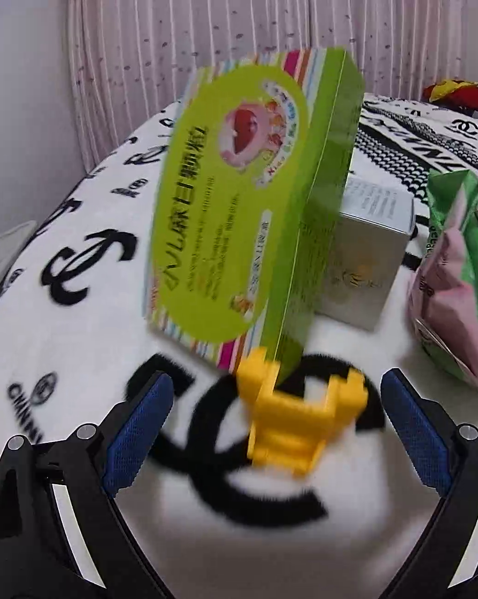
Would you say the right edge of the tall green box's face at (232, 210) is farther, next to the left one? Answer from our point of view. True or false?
false

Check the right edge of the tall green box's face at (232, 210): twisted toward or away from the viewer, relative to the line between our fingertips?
toward

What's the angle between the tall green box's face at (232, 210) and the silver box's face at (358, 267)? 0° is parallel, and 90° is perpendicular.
29 deg

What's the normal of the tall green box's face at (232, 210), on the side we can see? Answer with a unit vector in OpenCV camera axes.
[-0.59, 0.15, -0.79]

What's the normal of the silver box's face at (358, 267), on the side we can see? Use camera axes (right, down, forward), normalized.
[-0.41, 0.60, -0.69]

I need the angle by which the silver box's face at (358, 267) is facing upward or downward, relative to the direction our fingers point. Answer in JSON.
{"direction": "down", "degrees": 24}

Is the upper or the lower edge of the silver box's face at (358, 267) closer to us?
the upper edge

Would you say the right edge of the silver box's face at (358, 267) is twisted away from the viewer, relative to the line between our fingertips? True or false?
false

